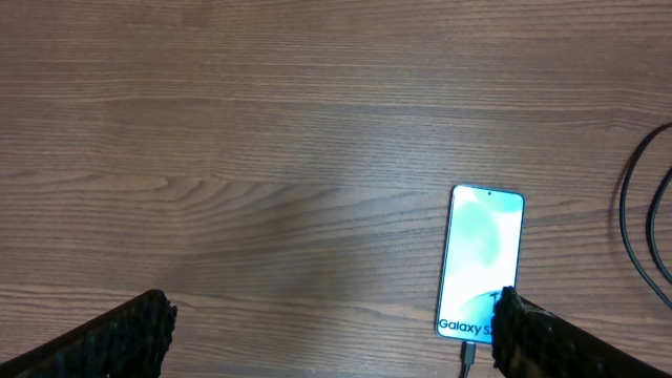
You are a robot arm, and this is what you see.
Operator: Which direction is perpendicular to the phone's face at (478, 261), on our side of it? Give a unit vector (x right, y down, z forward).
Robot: x=-0.03, y=-0.07, z=-1.00
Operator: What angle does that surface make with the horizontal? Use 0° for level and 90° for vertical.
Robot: 1°
